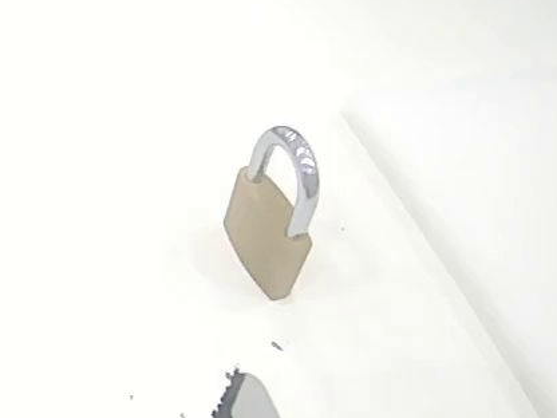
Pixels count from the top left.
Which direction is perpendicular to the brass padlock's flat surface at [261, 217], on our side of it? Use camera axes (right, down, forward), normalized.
(-0.81, 0.18, -0.55)
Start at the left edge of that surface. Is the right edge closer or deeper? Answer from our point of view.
Closer.
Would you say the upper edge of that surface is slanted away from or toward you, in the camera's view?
Toward.
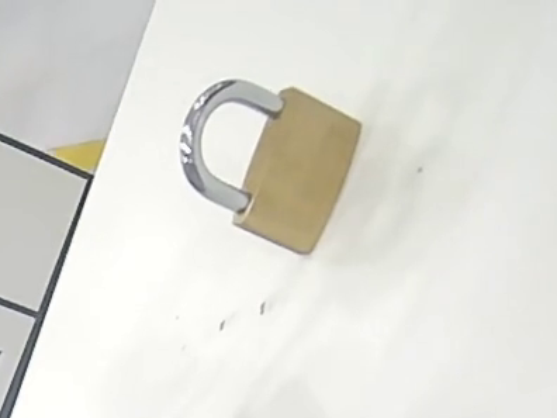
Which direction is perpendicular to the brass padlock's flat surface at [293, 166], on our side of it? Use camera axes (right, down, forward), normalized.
(0.32, -0.20, -0.93)
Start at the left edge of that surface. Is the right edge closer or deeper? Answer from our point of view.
Deeper.
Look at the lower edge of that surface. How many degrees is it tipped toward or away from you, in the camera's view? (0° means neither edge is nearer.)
Toward by 14 degrees.
